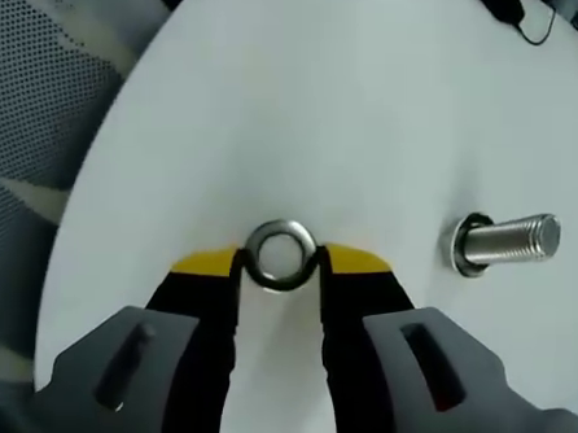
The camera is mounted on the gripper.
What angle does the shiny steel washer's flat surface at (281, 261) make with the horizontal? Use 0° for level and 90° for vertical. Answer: 1 degree.
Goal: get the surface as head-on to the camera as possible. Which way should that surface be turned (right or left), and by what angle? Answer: Turn it left by 1 degree.
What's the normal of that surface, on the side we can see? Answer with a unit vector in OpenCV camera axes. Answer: x=0.04, y=-0.10, z=-0.99
